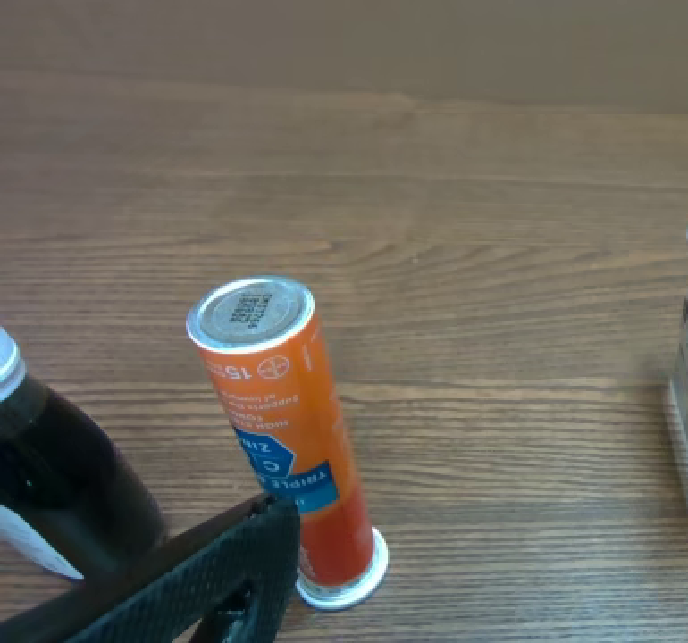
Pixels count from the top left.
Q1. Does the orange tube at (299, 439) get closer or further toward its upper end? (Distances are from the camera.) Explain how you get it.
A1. Ends: upper (234, 280); lower (365, 598)
Axis, lower to upper (right, down, forward): (-0.19, -0.75, -0.64)
Result: Closer

